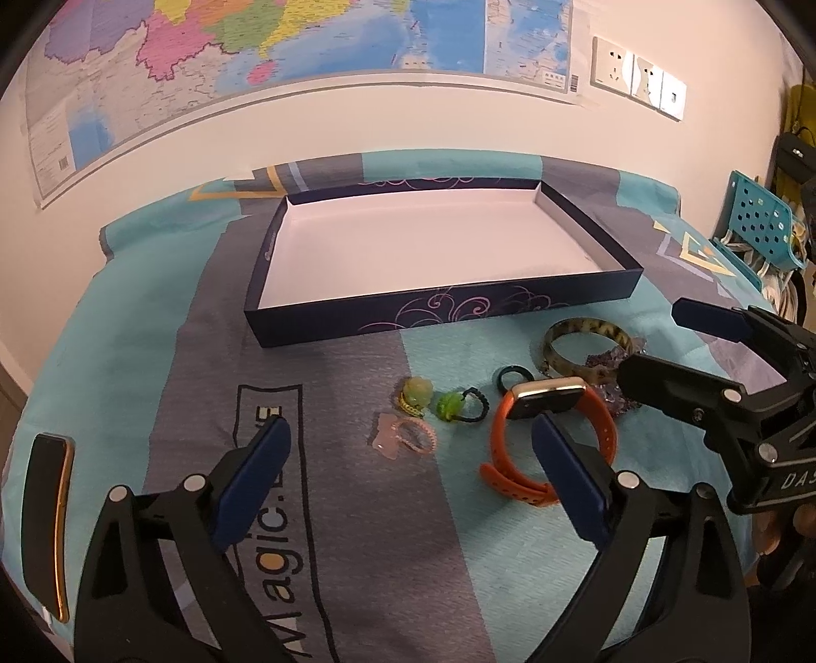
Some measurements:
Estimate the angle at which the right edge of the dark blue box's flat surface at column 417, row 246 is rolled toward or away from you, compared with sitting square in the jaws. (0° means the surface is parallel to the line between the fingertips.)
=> 0°
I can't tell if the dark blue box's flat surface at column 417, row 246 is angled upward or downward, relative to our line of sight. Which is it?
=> Up
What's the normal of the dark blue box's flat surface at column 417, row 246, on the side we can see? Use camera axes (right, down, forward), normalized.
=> (0.01, -0.67, -0.74)
